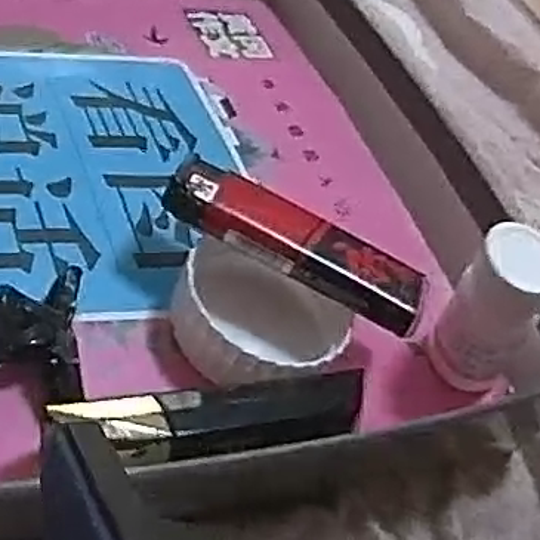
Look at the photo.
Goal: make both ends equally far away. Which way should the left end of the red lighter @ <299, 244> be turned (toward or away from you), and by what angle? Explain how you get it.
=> Ends: left <172, 175>; right <422, 315>
Axis, right to left (right, down, forward): [-0.88, -0.47, -0.07]
Result: turn it away from me by 5°
